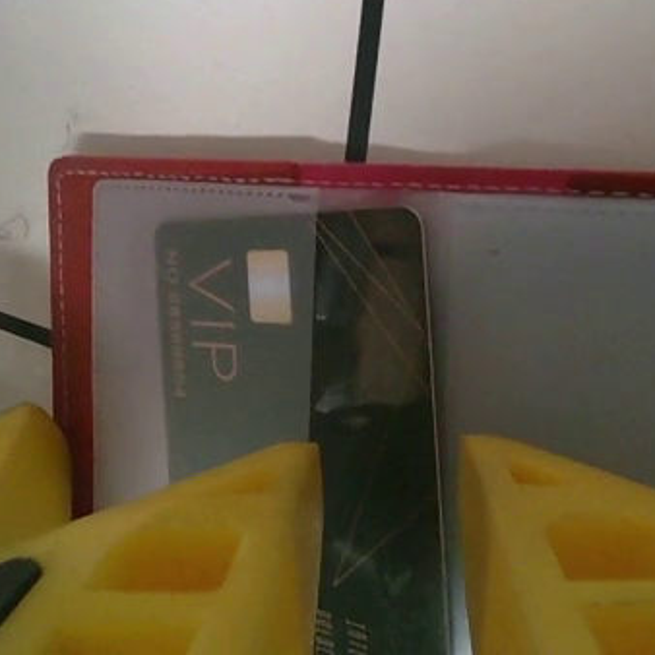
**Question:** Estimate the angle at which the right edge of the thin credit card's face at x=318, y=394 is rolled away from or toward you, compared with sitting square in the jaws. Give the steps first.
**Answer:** Normal (right, down, forward): [-0.51, 0.18, -0.84]
Line between the fingertips: [1.00, -0.01, -0.07]
Result: Toward me by 27°.

